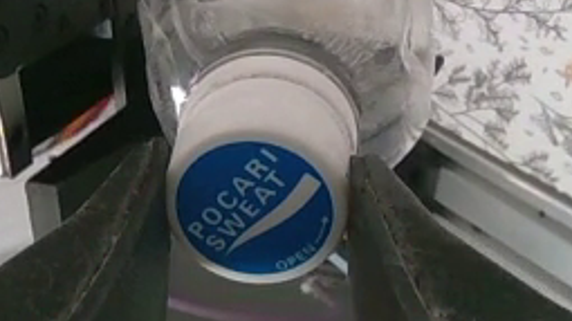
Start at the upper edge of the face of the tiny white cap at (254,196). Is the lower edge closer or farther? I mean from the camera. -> Farther
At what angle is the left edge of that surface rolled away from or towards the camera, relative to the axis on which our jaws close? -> 5° away
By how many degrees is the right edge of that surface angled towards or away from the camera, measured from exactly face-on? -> 8° towards
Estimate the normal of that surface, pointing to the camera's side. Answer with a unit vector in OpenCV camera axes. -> [-0.08, 0.46, -0.88]
